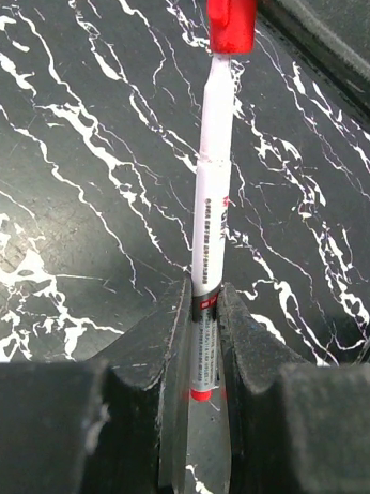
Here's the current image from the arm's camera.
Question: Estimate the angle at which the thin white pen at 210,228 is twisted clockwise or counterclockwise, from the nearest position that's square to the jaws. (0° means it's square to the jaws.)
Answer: 4° CW

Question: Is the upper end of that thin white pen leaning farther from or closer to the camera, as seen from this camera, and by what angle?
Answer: 31° closer

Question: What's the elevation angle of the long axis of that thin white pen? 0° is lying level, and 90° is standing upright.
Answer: 40°

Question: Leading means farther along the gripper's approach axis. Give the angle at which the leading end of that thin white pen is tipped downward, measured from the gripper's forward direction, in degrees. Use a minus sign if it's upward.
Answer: -68

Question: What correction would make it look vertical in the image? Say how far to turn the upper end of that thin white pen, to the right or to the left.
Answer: Turn it 4° left

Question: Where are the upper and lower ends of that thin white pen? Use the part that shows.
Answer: 221,54 and 199,400

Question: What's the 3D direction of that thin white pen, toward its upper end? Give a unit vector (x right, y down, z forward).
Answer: x=0.03, y=-0.88, z=-0.48

